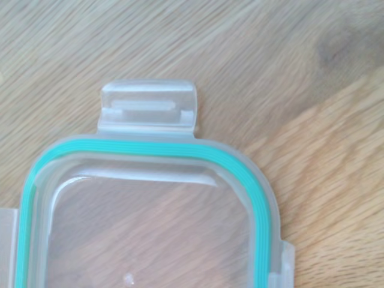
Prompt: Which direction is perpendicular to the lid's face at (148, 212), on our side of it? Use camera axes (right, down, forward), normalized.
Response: (-0.33, -0.05, -0.94)

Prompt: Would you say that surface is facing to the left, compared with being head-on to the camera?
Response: Yep.

